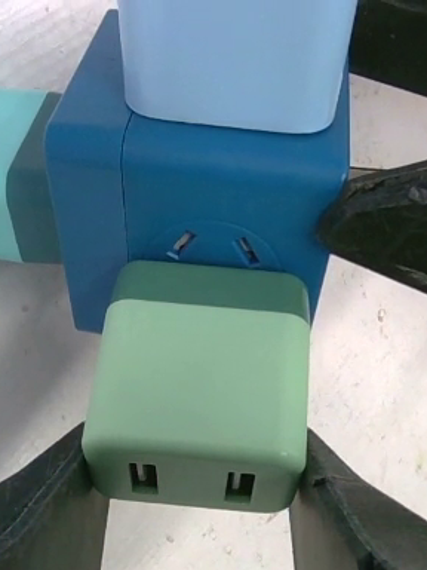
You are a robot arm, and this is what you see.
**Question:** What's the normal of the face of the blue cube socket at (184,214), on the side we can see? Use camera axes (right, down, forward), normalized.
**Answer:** (-0.08, 0.70, -0.71)

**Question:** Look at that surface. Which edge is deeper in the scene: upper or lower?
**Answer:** the lower edge

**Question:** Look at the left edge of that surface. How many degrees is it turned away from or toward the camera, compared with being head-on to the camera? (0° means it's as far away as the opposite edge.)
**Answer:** away from the camera by 8°

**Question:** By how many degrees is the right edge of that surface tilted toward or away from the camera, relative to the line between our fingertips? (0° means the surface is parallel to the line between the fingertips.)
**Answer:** toward the camera by 4°

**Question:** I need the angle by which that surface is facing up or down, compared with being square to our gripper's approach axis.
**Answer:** down by 1°

